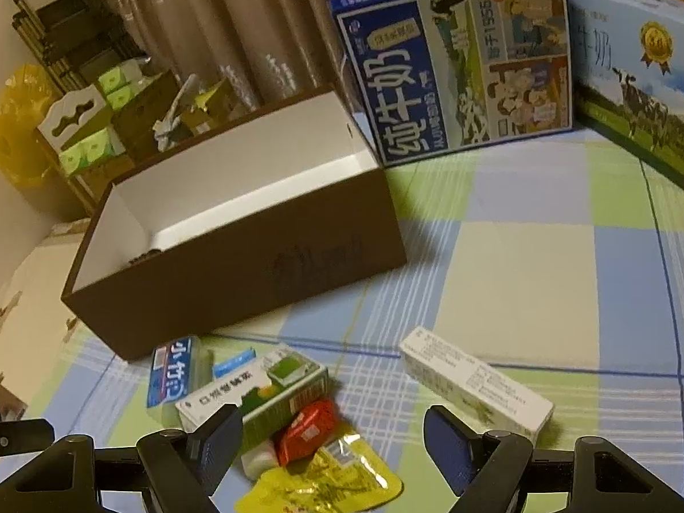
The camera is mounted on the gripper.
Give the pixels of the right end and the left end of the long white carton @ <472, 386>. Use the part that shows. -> <542, 430> and <401, 342>
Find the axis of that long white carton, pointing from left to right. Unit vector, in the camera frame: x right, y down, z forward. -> x=0.65, y=0.32, z=-0.69
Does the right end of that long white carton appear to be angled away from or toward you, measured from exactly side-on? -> toward
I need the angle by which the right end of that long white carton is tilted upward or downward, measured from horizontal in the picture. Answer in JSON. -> {"direction": "down", "degrees": 32}
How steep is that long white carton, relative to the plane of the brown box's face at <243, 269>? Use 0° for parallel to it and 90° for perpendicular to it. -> 58 degrees
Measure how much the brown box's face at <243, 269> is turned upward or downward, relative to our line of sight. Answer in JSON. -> {"direction": "down", "degrees": 42}
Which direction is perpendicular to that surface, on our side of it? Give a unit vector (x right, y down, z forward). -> x=0.19, y=0.65, z=-0.74
